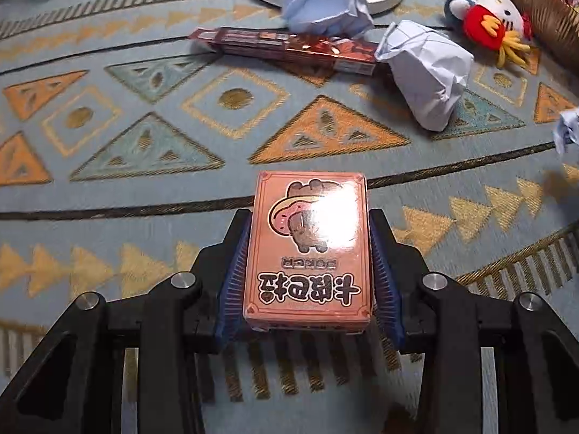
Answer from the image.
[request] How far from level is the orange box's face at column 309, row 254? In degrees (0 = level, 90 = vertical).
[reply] 5°
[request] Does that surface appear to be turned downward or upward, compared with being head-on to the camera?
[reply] up
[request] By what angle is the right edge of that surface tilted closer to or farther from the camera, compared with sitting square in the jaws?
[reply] 0°
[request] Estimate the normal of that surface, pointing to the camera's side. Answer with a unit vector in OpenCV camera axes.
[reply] (-0.03, -0.44, -0.90)
